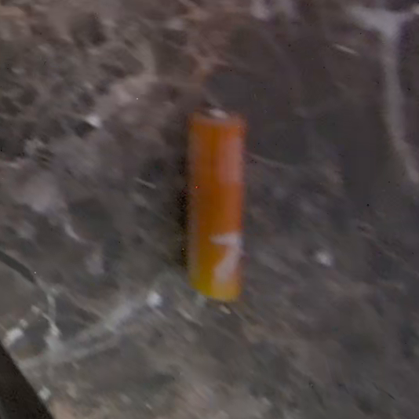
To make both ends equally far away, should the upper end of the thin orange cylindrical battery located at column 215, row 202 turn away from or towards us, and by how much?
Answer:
Turn it away from us by 24 degrees.
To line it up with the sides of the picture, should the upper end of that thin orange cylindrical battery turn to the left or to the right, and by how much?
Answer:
Turn it left by 2 degrees.
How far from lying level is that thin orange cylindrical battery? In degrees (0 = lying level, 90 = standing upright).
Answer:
0 degrees.
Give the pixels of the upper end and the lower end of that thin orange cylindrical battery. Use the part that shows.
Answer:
column 218, row 111 and column 212, row 298
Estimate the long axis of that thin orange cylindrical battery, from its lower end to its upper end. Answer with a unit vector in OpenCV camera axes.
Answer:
x=0.09, y=-0.91, z=-0.41
